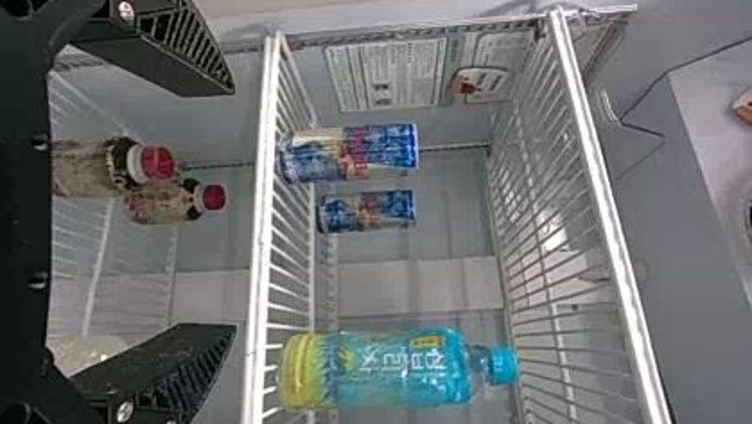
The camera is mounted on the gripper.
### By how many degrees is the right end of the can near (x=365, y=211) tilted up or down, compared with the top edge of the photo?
4 degrees up.

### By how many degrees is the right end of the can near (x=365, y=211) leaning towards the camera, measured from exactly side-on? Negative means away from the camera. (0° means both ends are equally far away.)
4

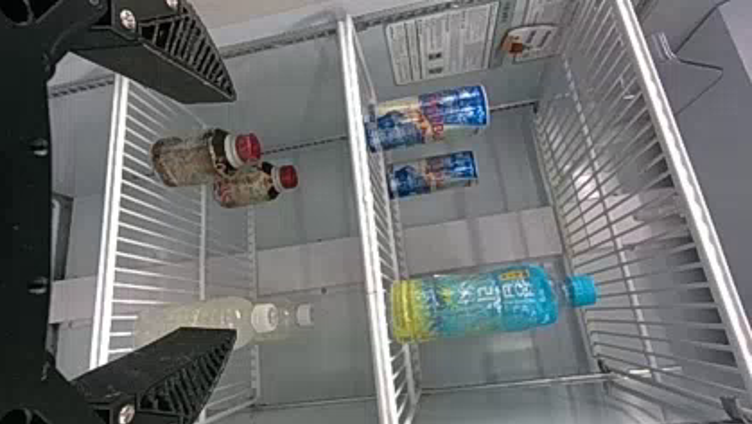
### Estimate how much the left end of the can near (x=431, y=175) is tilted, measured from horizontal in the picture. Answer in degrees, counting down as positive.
11

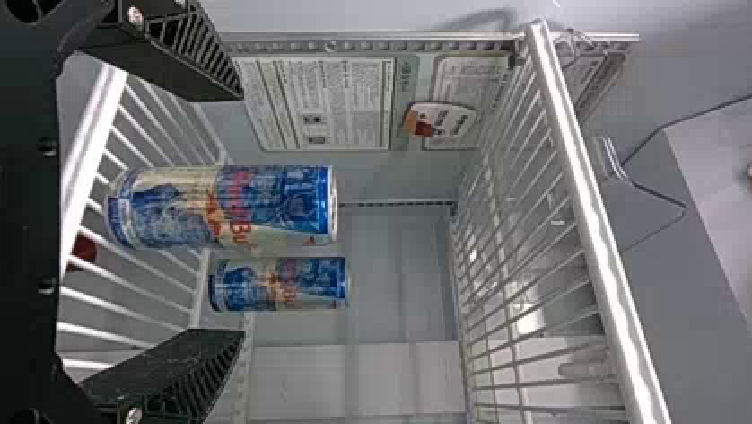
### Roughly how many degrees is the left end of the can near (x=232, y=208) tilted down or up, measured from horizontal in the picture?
0 degrees.

